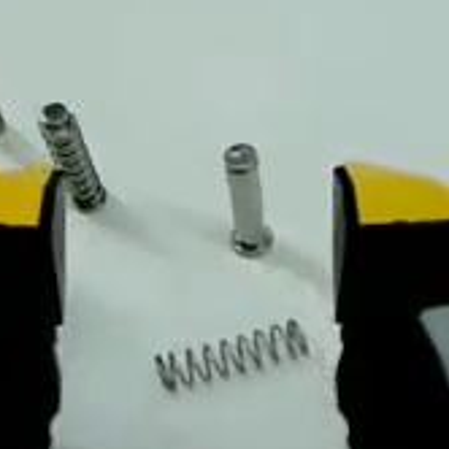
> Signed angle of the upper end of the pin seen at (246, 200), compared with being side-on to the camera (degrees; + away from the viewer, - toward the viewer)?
-55
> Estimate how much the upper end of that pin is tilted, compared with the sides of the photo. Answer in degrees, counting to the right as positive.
-7
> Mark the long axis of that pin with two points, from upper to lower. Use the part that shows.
(239, 143) and (252, 256)
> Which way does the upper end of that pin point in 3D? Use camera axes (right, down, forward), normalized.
x=-0.09, y=-0.55, z=-0.83
